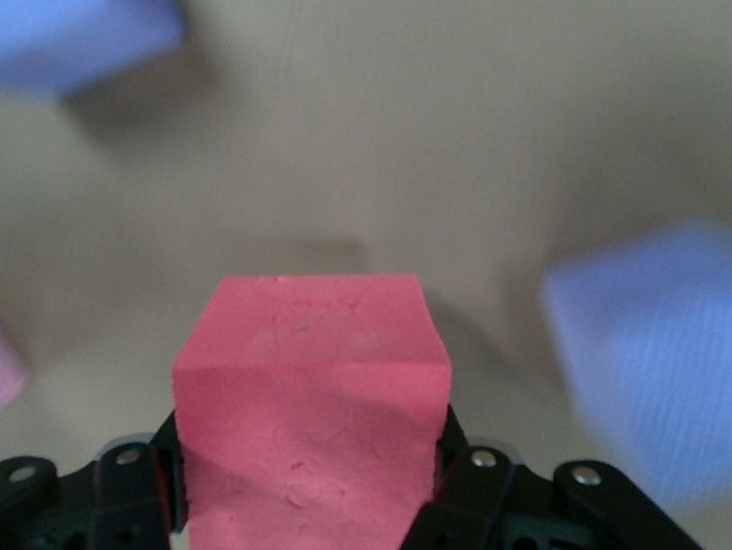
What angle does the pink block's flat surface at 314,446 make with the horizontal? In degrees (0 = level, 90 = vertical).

6 degrees

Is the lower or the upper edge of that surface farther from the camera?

the lower edge

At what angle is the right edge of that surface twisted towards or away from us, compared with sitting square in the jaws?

away from us by 2 degrees

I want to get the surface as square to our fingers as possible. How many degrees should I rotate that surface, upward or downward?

turn it upward by 8 degrees

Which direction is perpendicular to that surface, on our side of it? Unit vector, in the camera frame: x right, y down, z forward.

[0.06, 0.33, -0.94]

